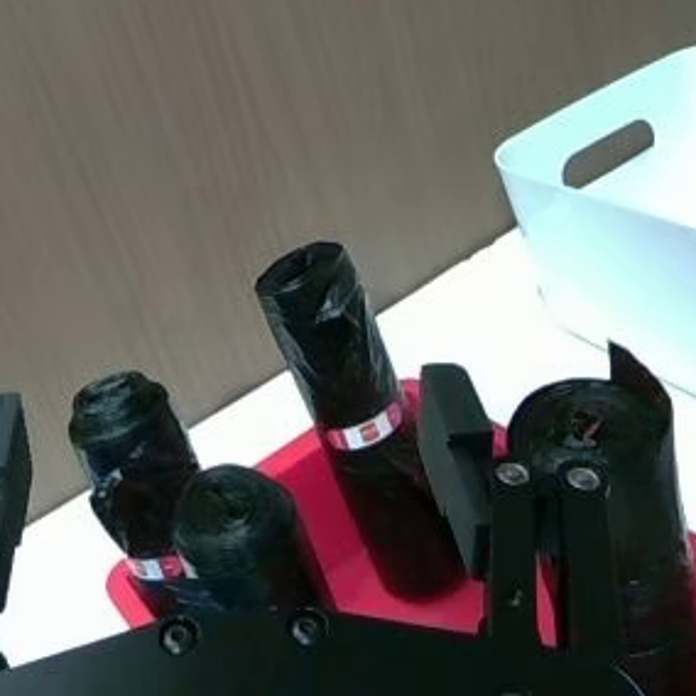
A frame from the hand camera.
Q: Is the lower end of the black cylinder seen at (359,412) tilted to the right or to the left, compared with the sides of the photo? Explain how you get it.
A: Ends: lower (423,598); upper (302,247)
Result: Right
